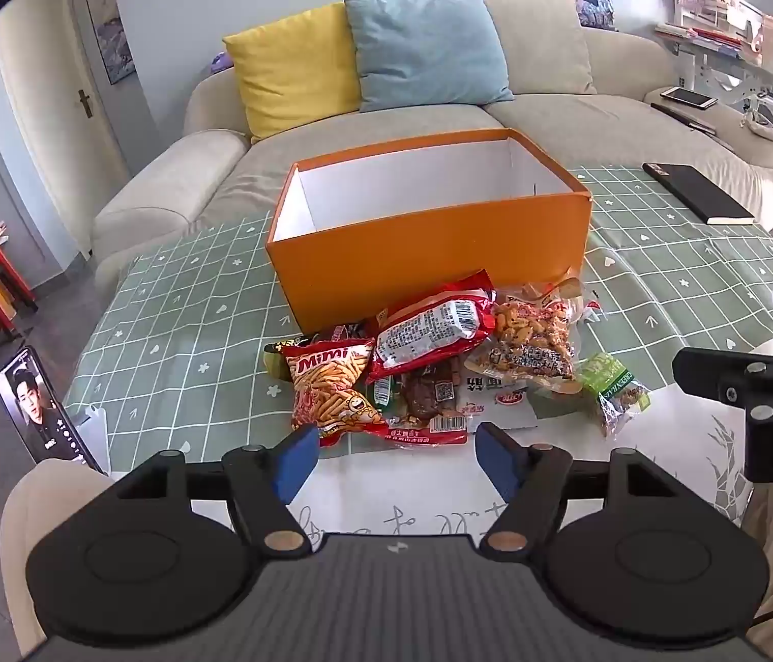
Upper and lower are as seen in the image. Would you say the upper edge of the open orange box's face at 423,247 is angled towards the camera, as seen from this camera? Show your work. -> Normal (right, down, forward): x=0.09, y=0.69, z=-0.72
Result: Yes.
